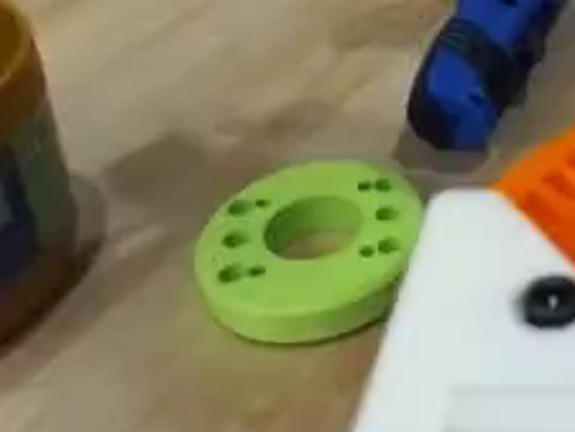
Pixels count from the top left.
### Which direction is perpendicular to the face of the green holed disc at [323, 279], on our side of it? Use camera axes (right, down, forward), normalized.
(-0.20, -0.74, -0.64)

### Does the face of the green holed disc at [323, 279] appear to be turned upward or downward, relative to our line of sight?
Upward

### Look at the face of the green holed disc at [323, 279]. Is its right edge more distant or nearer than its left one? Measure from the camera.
Nearer

